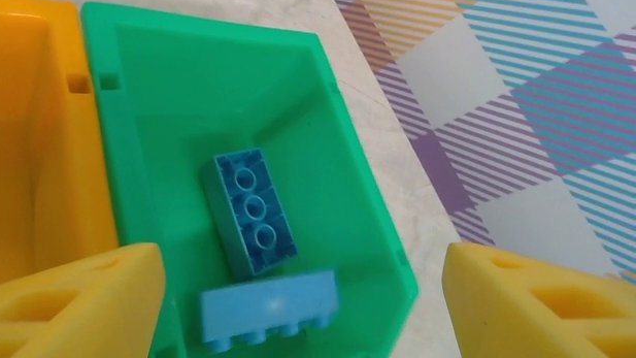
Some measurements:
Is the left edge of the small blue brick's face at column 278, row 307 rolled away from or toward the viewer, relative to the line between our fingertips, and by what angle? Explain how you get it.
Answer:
Normal (right, down, forward): [0.53, -0.16, -0.83]
Line between the fingertips: [1.00, -0.01, 0.04]
Result: Toward the viewer by 30°
